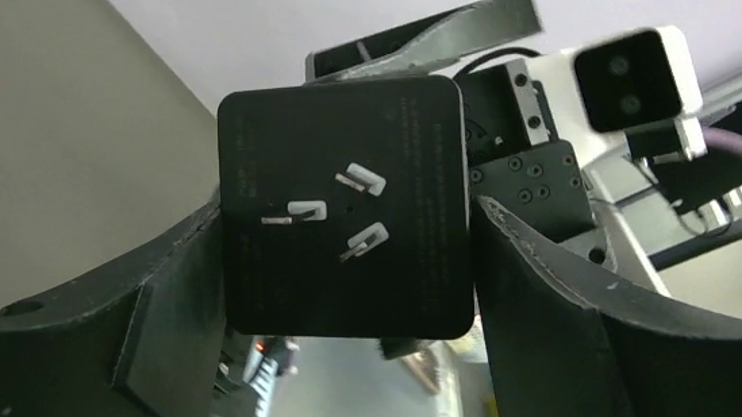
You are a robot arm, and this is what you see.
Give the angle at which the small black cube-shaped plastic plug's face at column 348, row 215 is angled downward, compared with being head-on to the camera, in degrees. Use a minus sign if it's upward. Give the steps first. Normal (right, down, forward): (-0.12, 0.12, -0.99)
Result: 8
